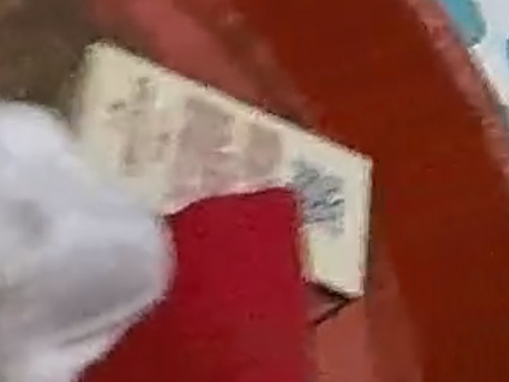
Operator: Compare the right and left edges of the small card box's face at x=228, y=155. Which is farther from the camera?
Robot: the right edge
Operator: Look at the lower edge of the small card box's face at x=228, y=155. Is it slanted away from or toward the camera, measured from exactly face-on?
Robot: toward the camera
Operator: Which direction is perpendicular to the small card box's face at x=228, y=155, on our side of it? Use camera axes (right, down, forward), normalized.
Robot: (0.52, -0.42, -0.74)
